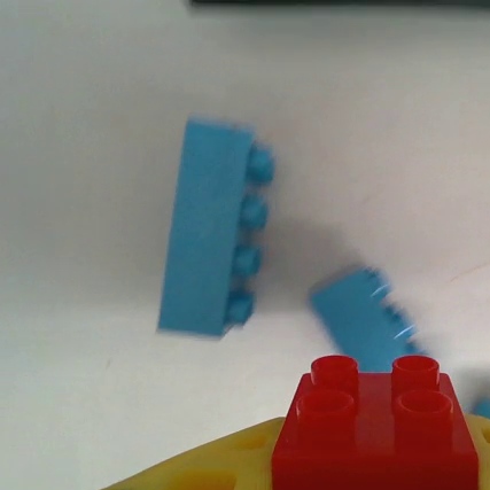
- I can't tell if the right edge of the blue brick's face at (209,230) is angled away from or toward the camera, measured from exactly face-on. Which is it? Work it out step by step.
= Normal (right, down, forward): x=-0.15, y=-0.01, z=-0.99
Result: toward
